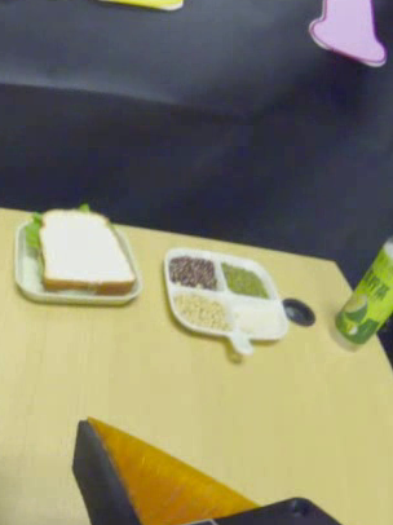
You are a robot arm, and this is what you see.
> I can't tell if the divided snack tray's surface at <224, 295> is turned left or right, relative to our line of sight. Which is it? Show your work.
Normal (right, down, forward): [0.32, -0.76, -0.56]
Result: right
